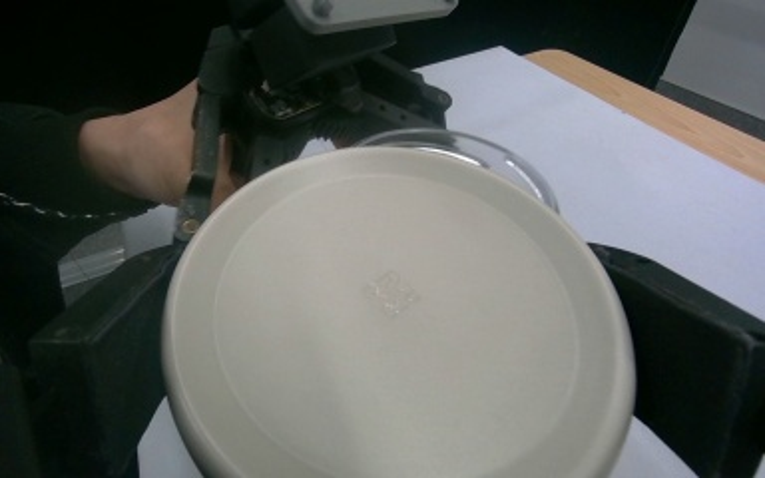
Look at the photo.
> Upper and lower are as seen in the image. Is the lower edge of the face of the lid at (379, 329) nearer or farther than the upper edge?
nearer
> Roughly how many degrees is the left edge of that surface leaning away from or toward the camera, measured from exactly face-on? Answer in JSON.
{"direction": "toward", "degrees": 6}
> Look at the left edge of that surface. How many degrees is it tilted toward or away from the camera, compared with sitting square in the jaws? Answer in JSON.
{"direction": "none", "degrees": 0}
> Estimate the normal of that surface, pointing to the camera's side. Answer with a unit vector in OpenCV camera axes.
x=0.09, y=-0.56, z=-0.82
